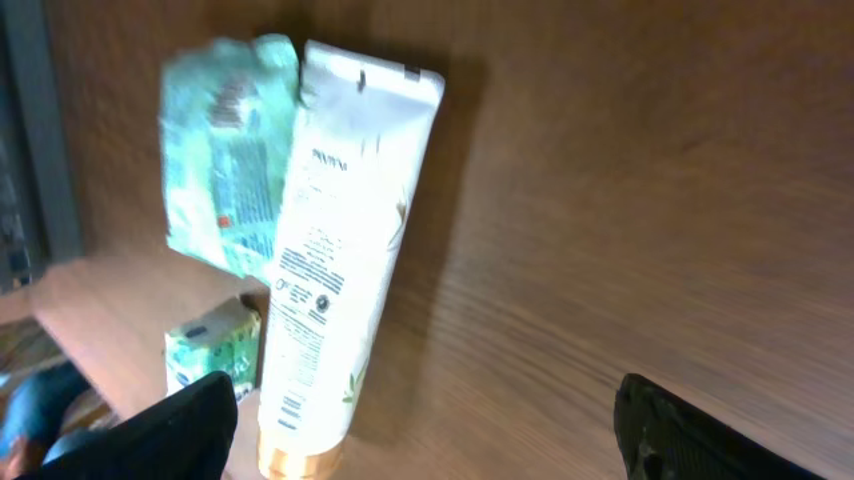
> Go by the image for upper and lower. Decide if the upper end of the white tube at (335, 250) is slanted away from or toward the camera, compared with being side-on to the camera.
toward
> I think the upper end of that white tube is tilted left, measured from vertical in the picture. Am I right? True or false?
false
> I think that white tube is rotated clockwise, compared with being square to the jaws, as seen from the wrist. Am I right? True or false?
true
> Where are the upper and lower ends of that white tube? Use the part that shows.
(372, 55) and (297, 457)
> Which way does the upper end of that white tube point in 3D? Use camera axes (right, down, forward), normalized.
[0.24, -0.91, -0.33]
